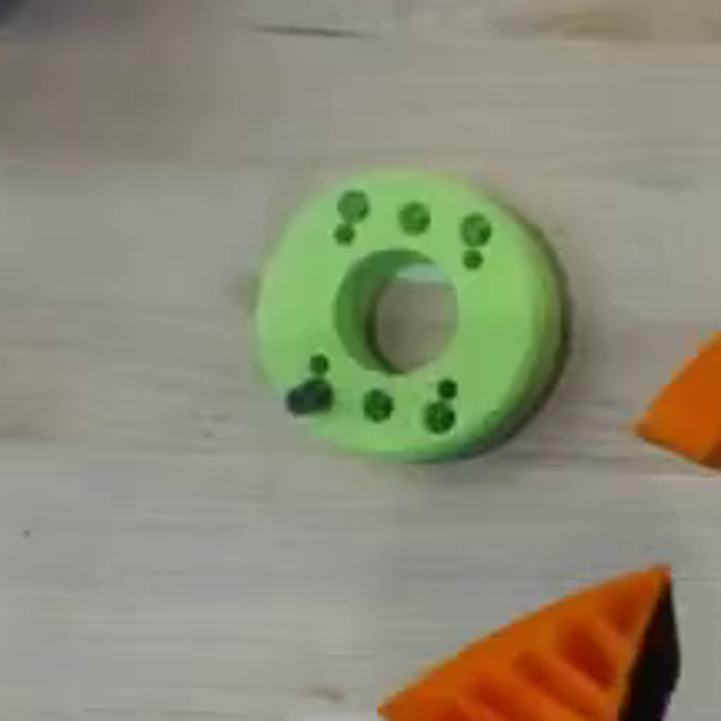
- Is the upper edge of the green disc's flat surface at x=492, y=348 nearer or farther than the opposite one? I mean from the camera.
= farther
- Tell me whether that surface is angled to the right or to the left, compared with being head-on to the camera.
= left
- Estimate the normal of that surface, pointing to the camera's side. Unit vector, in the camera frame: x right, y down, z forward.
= (-0.47, -0.14, -0.87)
